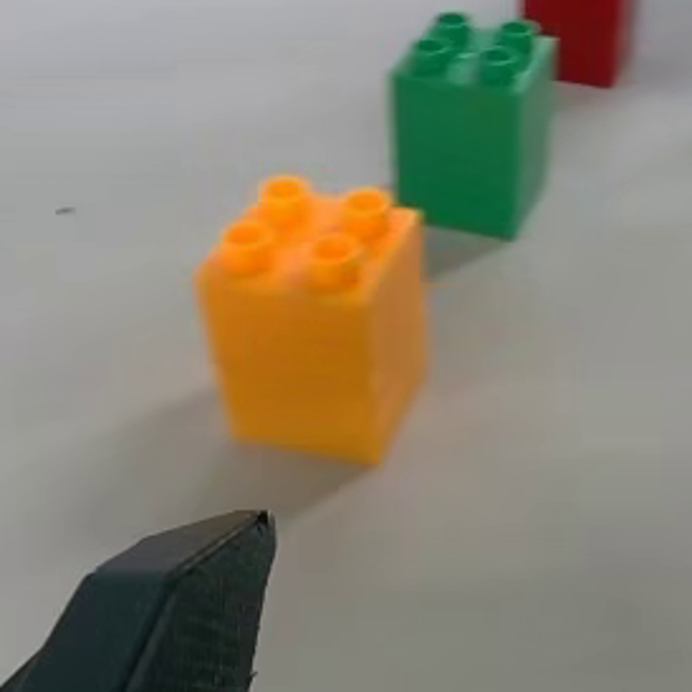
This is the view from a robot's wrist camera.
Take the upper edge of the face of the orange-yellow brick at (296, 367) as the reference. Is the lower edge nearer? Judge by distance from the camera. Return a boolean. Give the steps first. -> Normal (right, down, forward): [-0.35, 0.53, -0.77]
Result: false
